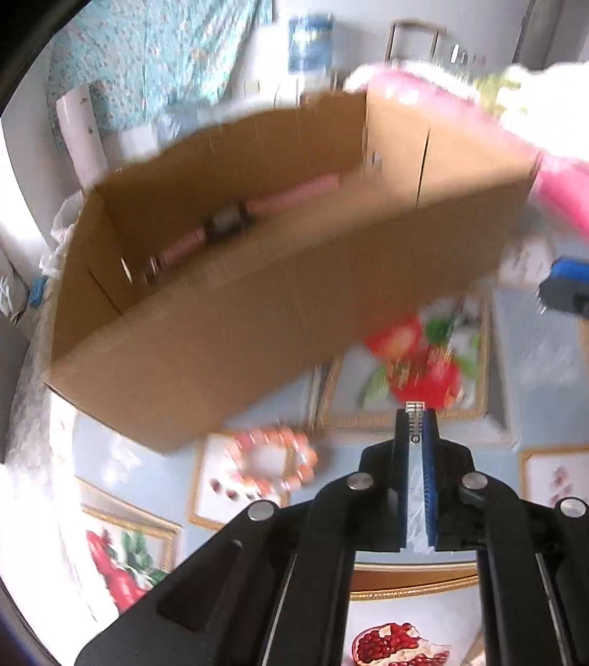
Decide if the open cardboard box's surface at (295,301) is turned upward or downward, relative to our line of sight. Down
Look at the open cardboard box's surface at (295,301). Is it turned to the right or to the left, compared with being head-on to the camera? Right
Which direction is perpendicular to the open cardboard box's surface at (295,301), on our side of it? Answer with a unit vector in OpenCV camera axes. (0.42, 0.71, -0.57)
